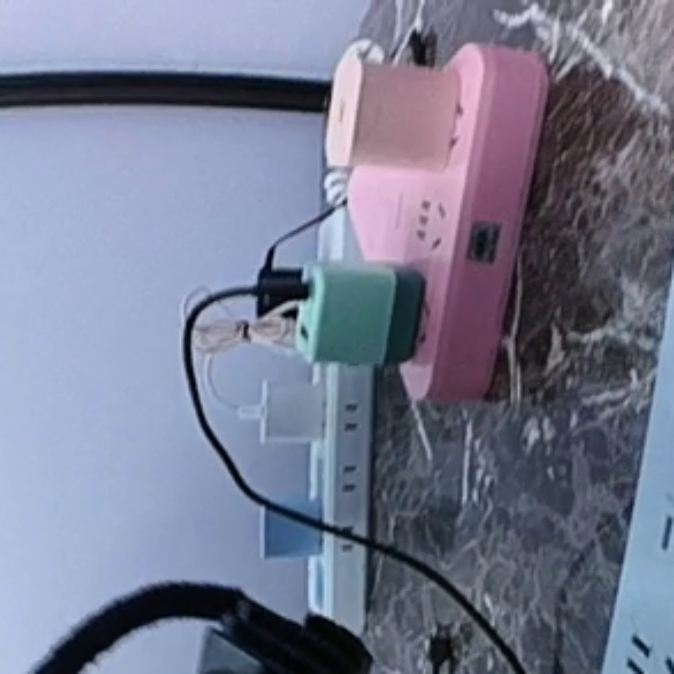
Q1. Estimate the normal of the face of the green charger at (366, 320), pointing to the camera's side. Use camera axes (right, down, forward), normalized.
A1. [0.31, 0.27, -0.91]

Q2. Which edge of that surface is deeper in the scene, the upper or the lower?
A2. lower

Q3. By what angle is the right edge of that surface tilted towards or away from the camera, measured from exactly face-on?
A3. away by 20 degrees

